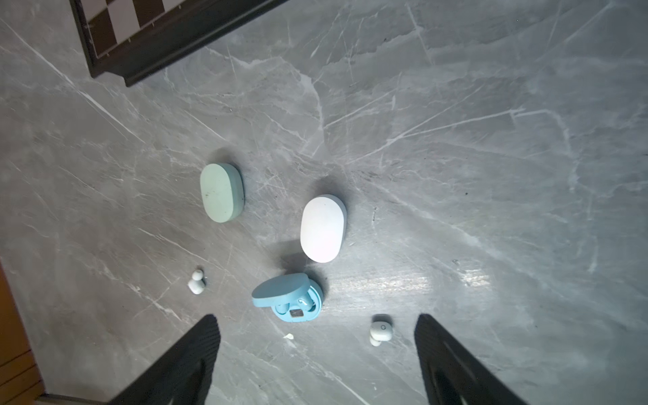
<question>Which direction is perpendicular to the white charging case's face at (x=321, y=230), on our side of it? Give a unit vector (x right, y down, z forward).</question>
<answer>(-0.28, 0.18, -0.94)</answer>
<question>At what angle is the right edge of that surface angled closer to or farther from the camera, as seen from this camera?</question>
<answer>closer to the camera by 18°</answer>
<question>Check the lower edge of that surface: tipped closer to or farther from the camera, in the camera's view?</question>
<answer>farther from the camera</answer>
